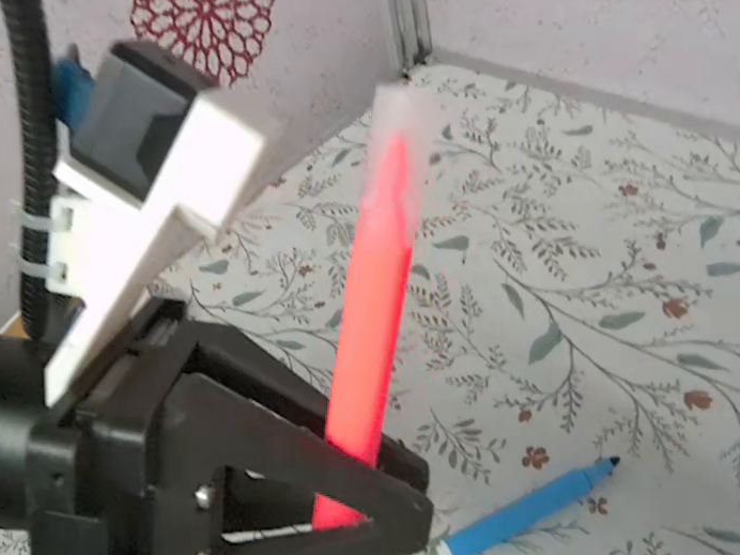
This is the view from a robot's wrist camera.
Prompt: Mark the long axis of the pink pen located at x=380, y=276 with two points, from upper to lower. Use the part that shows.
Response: x=412, y=87 and x=349, y=458

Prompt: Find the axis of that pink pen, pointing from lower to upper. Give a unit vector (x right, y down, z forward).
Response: [0.16, -0.94, -0.31]

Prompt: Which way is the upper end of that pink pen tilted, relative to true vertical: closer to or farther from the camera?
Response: Farther

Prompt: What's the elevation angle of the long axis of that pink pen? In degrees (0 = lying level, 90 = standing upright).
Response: 58 degrees

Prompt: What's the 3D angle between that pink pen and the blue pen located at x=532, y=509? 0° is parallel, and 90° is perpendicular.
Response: 62 degrees

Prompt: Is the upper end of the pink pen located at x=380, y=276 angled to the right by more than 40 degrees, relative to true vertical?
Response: No

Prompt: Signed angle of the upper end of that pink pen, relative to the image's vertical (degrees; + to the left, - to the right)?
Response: -10

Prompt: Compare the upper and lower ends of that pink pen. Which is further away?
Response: Lower

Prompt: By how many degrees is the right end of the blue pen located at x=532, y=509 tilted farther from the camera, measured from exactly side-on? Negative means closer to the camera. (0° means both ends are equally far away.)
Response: 16

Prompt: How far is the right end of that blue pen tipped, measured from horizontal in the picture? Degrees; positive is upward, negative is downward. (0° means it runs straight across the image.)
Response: 28

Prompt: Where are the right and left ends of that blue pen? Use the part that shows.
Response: x=620, y=462 and x=449, y=554

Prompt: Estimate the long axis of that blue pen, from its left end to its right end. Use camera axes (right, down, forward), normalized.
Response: [0.87, -0.43, 0.23]

